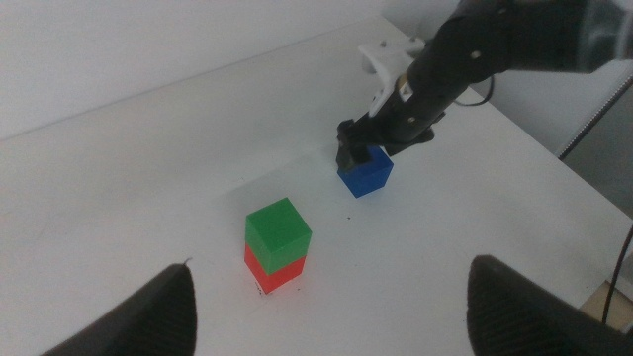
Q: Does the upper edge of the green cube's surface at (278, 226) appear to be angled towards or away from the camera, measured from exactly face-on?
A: Away.
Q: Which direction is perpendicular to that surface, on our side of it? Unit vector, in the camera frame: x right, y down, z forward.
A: [0.12, -0.56, -0.82]
